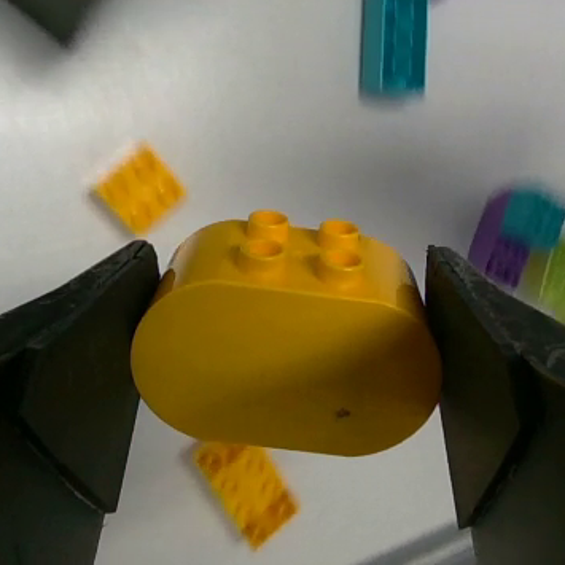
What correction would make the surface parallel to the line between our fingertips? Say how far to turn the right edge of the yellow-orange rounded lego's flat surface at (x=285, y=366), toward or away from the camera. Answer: Turn it away from the camera by 2°.
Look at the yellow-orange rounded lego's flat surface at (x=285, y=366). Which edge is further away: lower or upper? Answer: Lower.
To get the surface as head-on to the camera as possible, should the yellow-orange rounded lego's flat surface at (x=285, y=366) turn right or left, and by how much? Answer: Turn it right by 5°.
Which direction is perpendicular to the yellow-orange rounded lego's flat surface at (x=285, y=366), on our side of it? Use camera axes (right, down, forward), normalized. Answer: [-0.08, 0.48, -0.87]
